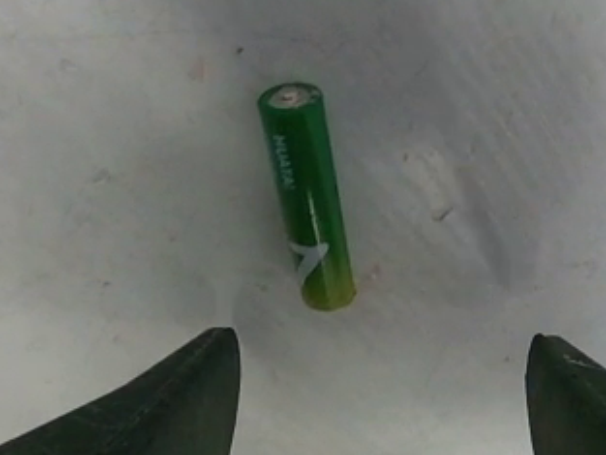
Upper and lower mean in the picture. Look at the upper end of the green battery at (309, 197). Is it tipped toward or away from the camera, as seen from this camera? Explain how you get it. Ends: upper (285, 83); lower (333, 309)
Axis, lower to upper (right, down, forward): (-0.17, -0.76, -0.62)
Result: toward
